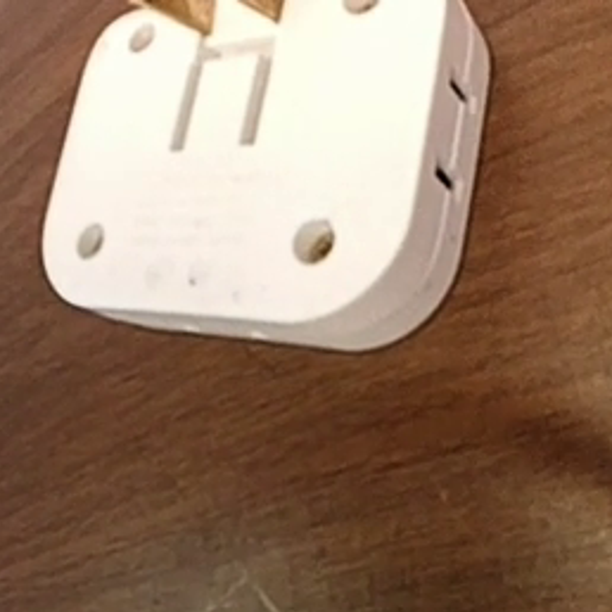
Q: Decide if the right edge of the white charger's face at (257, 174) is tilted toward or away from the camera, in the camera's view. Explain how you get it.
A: Normal (right, down, forward): [-0.52, -0.26, -0.82]
Result: Toward
